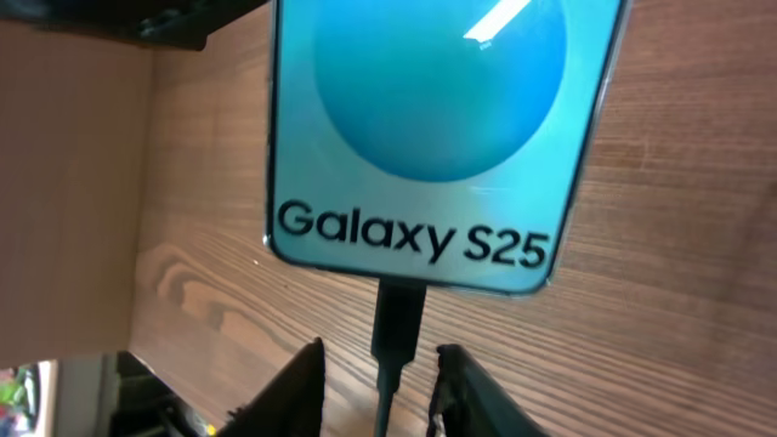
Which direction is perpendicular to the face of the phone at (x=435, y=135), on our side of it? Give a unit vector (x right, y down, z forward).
x=-0.08, y=0.24, z=-0.97

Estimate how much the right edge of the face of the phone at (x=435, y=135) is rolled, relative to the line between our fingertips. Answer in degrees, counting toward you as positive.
5

